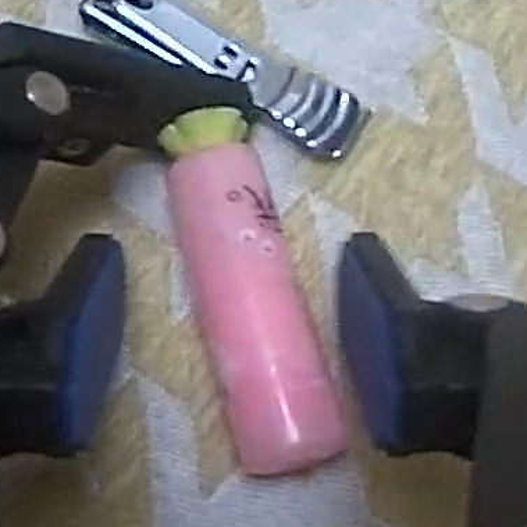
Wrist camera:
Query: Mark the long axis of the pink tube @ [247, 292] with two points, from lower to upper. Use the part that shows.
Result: [299, 470] and [195, 113]
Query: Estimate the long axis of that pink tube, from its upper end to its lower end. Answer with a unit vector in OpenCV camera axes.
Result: x=0.27, y=0.91, z=-0.33
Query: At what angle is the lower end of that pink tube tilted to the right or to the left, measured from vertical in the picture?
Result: right by 16 degrees
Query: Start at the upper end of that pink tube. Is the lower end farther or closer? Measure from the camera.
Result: closer
